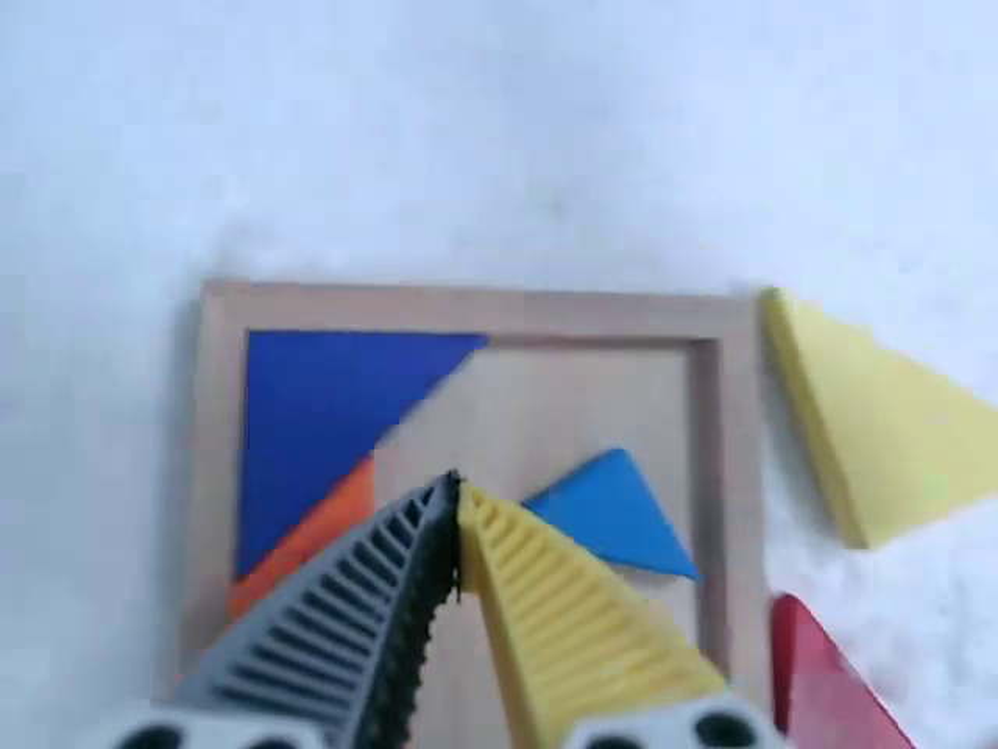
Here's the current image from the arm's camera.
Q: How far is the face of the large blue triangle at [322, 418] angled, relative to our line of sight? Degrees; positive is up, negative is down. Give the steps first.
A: Normal (right, down, forward): [0.22, -0.14, -0.97]
Result: 5
